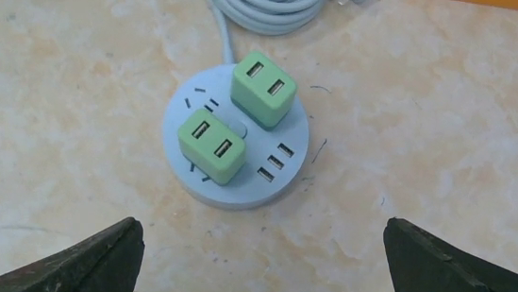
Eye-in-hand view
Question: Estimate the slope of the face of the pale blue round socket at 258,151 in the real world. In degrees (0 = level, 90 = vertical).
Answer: 1°

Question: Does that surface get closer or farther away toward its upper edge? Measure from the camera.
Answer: Farther away

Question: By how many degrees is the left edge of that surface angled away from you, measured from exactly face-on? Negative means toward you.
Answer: -5

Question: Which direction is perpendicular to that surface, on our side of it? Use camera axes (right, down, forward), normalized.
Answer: (0.09, -0.30, -0.95)

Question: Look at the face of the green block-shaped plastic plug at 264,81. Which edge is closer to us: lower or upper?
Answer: The lower edge

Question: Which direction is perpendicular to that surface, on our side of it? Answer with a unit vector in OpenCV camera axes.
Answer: (0.06, -0.26, -0.96)

